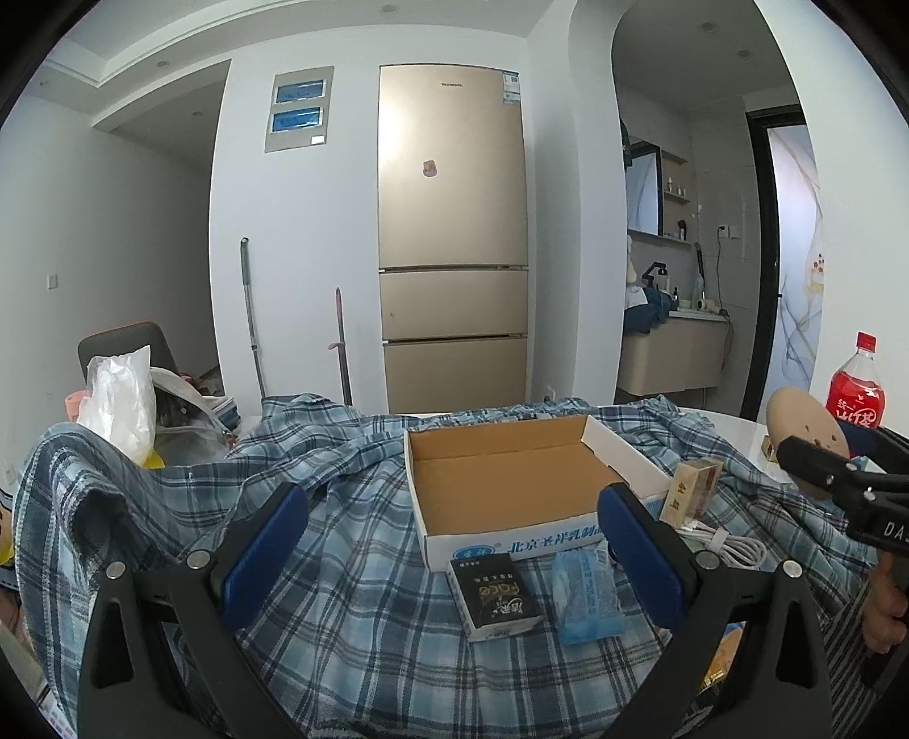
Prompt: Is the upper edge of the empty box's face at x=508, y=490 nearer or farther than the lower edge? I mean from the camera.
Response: Farther

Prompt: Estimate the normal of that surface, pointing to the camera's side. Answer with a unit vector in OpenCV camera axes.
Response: (0.01, -0.96, -0.29)

